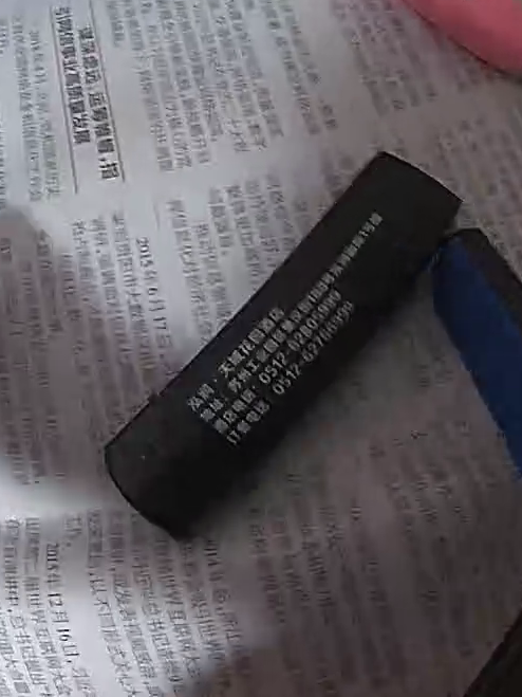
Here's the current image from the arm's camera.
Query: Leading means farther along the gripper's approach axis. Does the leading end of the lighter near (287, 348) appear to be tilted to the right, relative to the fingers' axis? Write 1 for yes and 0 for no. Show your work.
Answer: Ends: upper (424, 172); lower (135, 510)
Axis, lower to upper (right, down, forward): x=0.64, y=-0.76, z=0.12
Fingers: x=-0.11, y=-0.66, z=0.75
Result: 1
